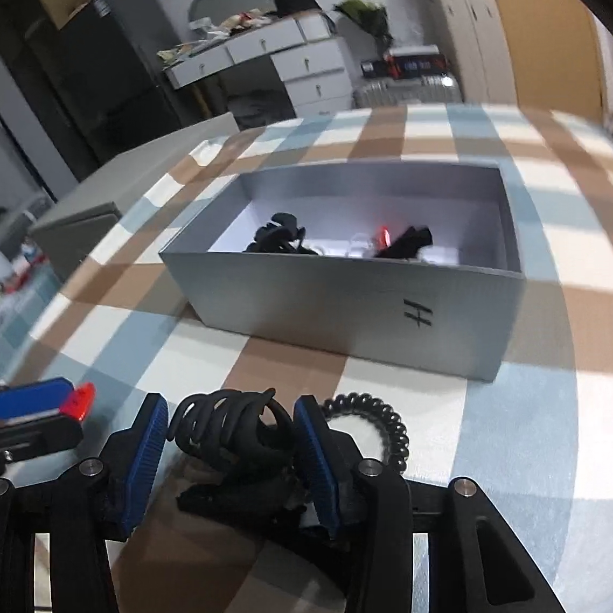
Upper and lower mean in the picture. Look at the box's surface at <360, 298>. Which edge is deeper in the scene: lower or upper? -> Lower.
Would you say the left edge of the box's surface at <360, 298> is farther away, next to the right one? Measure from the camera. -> Yes.
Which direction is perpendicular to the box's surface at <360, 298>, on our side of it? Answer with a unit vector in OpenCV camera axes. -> x=-0.40, y=0.70, z=-0.59
